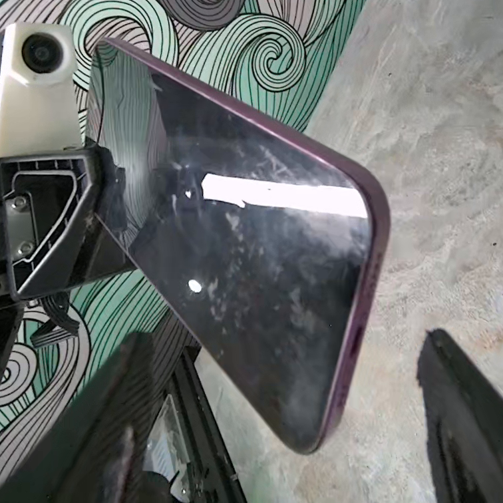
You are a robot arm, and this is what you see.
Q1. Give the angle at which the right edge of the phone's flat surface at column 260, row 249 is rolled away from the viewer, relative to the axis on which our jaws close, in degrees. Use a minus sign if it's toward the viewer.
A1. -48

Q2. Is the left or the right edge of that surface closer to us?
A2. right

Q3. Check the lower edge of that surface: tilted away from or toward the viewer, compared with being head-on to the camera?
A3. away

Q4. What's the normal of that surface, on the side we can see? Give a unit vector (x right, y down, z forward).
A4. (-0.78, 0.25, -0.57)

